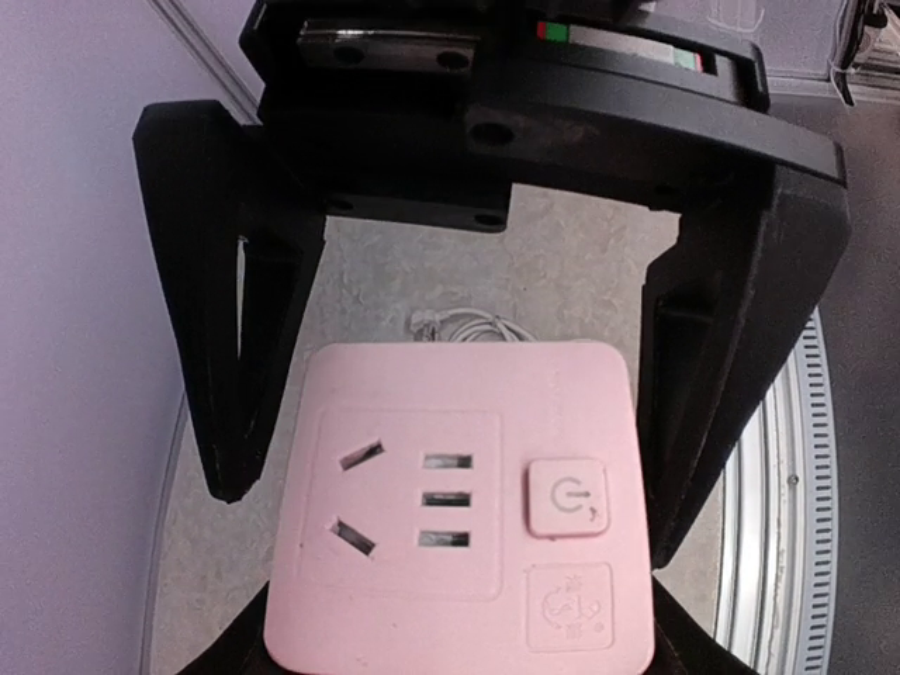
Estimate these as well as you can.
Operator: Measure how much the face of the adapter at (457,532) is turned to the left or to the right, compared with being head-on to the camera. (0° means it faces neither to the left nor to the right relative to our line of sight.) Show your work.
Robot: Normal (right, down, forward): x=-0.07, y=-0.55, z=-0.83
Result: 3° left
